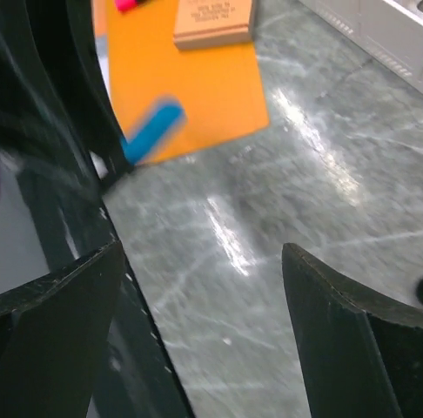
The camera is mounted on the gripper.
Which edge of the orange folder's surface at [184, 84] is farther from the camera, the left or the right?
left
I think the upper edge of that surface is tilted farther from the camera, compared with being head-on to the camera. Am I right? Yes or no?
yes
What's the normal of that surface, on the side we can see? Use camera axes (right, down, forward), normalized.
[-0.38, -0.18, -0.91]
